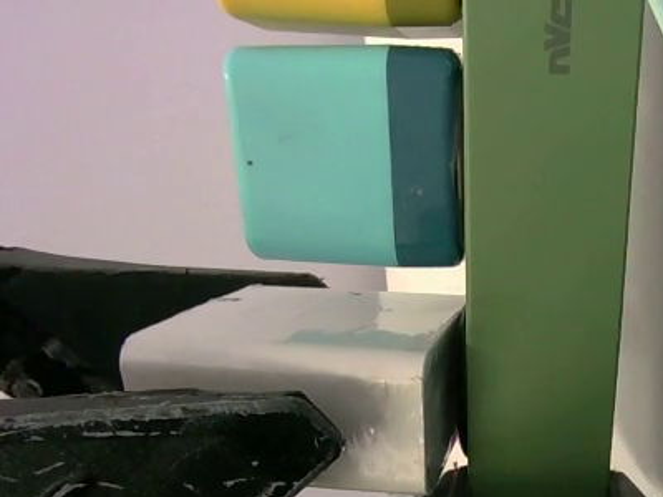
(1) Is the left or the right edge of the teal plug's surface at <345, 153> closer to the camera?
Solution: right
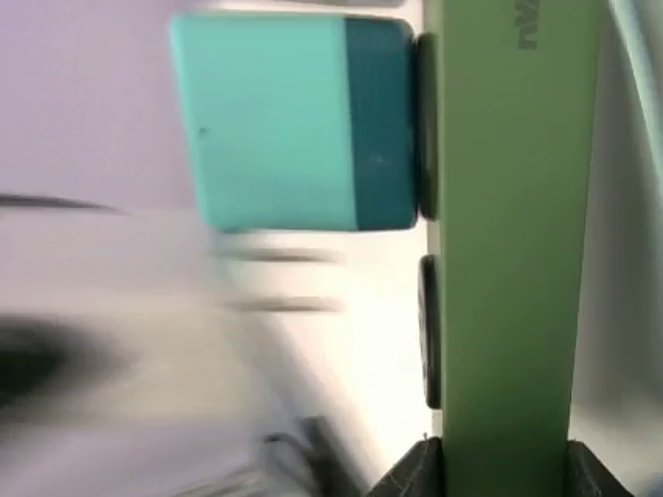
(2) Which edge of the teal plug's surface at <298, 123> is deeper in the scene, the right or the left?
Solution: left
